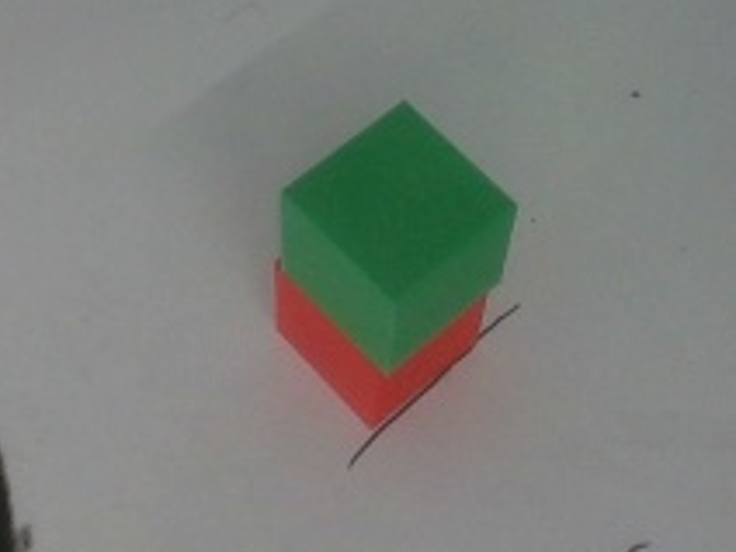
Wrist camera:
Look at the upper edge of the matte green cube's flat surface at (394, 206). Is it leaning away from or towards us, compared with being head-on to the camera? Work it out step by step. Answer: Normal (right, down, forward): (0.02, -0.33, -0.94)
Result: Away from us.
